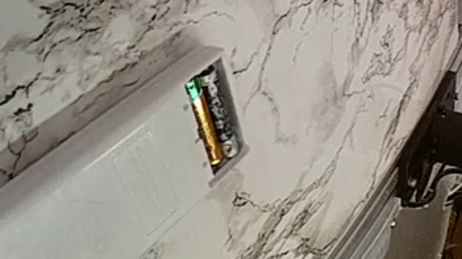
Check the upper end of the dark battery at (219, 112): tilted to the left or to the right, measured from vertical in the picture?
To the left.
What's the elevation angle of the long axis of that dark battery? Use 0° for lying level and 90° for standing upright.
1 degree.
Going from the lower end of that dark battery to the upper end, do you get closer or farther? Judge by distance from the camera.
Closer.
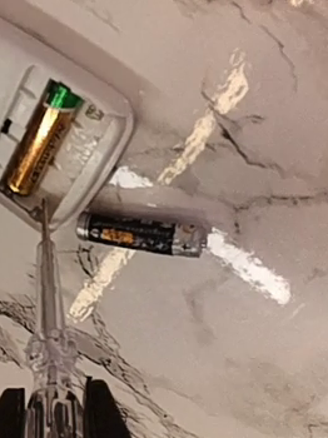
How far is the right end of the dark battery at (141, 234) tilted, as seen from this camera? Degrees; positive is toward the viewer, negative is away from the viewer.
15
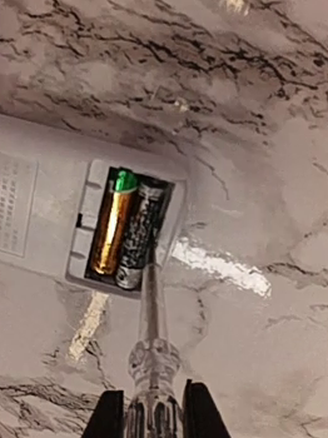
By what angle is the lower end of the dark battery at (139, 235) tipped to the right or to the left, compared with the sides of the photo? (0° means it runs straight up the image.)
To the left by 17 degrees.
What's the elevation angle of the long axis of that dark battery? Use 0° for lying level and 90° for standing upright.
0 degrees.
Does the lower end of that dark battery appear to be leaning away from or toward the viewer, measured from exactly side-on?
Away from the viewer.
